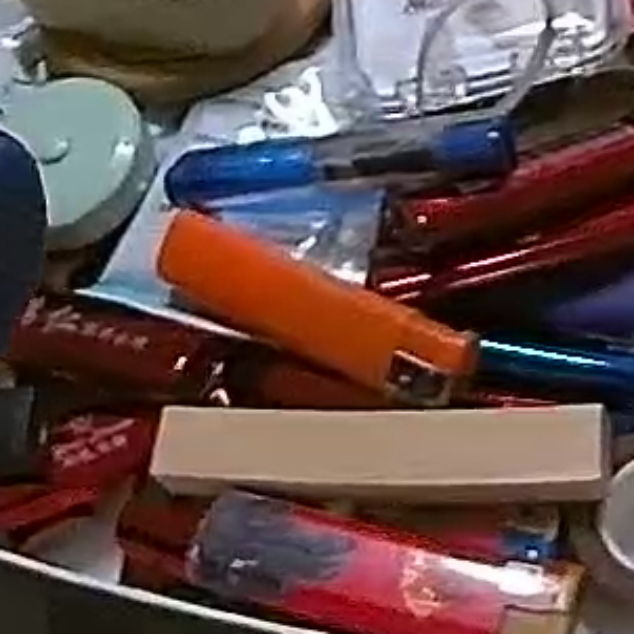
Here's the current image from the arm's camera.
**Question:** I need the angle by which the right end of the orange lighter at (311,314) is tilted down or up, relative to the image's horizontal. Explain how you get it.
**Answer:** Ends: right (466,385); left (159,238)
Result: 26° down

